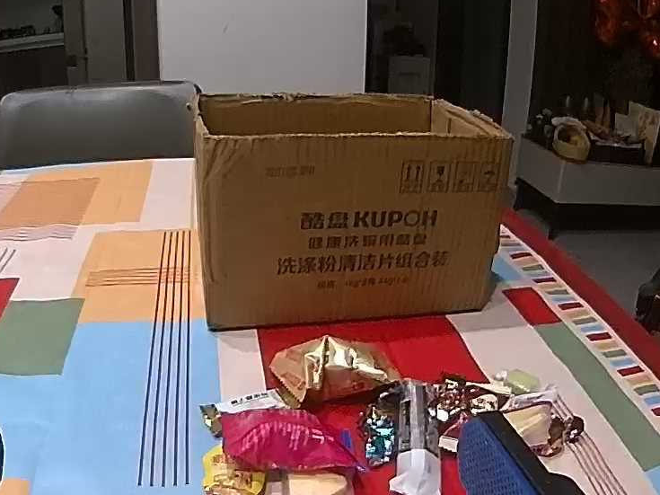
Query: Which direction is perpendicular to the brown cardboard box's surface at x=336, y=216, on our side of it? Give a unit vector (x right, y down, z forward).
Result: [0.24, 0.46, -0.86]
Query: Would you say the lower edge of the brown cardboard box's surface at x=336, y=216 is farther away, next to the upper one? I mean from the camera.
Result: yes
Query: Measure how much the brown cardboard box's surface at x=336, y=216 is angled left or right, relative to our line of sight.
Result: 16 degrees right
